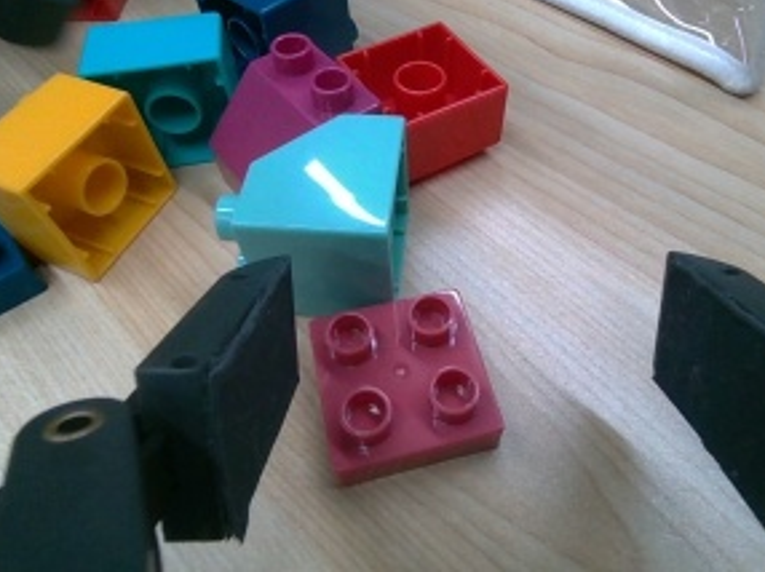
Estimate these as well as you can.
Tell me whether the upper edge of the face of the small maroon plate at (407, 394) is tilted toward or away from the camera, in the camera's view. away
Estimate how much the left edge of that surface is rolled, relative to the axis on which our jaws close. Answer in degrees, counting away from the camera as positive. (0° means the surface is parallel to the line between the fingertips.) 0
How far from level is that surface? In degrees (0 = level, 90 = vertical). 2 deg
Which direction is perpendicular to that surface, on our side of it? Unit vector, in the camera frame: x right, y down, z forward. [-0.07, -0.50, -0.86]
